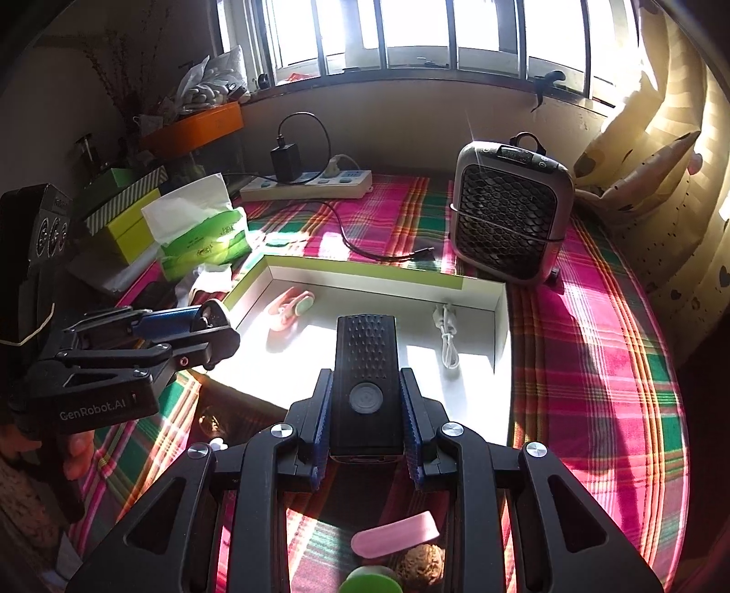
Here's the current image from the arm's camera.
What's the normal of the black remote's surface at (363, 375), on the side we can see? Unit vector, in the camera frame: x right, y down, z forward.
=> (-0.05, -0.61, -0.79)
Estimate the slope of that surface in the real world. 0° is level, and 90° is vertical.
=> 9°.
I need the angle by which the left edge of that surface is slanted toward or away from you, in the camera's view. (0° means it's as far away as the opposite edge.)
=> Away from me by 3°.
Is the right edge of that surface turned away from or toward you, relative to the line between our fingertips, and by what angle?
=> Toward me by 4°.
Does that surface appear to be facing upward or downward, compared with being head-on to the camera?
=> Upward.
